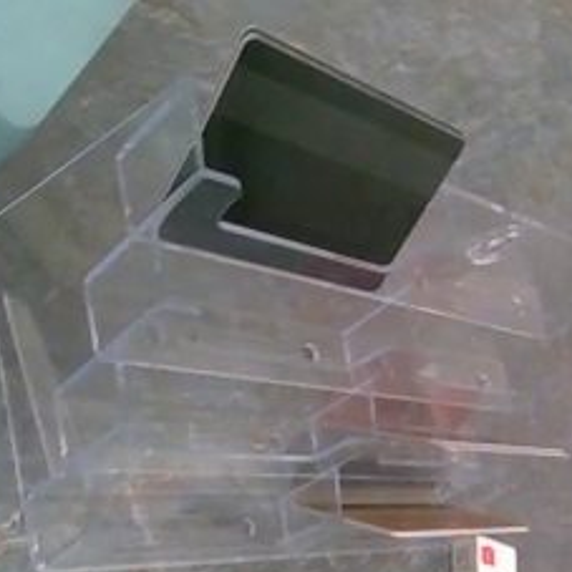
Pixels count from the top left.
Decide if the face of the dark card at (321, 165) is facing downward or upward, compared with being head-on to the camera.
Downward
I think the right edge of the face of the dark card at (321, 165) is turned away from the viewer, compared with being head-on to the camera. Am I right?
Yep
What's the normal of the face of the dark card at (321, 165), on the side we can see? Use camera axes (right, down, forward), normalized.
(0.56, 0.48, -0.67)
